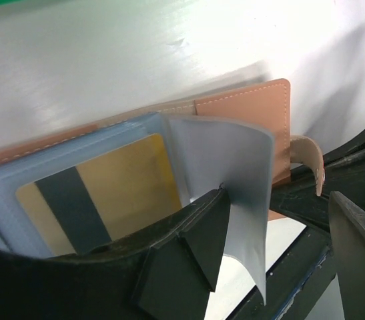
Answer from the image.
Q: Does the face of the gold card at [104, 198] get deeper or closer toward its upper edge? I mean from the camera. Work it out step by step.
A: Normal (right, down, forward): (0.52, 0.28, -0.81)
Result: closer
